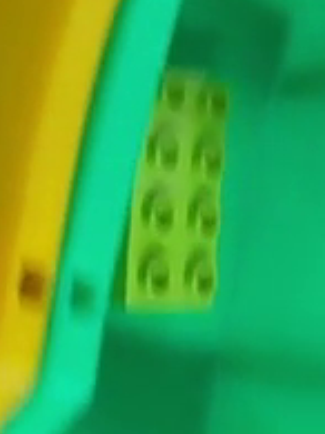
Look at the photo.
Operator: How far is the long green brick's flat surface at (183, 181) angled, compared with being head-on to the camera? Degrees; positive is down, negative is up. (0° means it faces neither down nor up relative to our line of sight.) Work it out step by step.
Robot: Normal (right, down, forward): x=0.64, y=-0.04, z=-0.77
Result: -5
